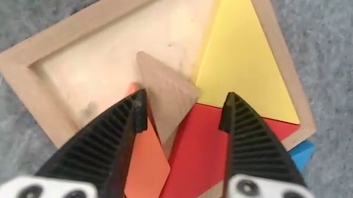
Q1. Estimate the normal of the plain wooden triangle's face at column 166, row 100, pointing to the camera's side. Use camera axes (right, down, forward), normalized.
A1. x=0.13, y=0.31, z=-0.94

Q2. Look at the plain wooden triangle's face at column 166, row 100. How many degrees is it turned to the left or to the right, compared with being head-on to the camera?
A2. 5° to the right.

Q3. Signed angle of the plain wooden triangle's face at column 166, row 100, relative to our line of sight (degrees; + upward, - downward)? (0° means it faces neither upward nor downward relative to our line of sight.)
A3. -19

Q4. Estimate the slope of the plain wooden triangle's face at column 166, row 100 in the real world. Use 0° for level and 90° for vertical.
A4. 12°.

